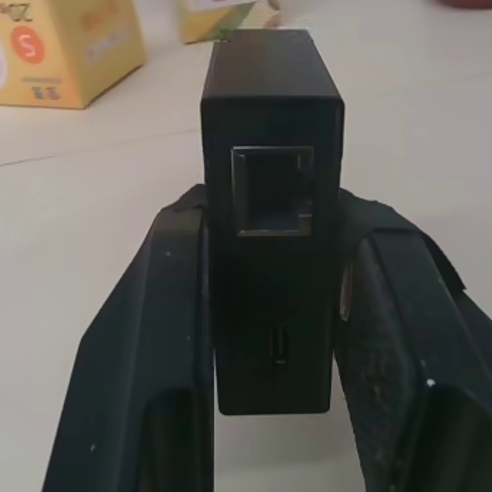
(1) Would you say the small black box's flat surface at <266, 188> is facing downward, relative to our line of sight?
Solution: yes
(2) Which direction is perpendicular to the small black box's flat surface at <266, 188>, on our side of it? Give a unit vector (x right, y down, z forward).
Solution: x=-0.03, y=0.39, z=-0.92
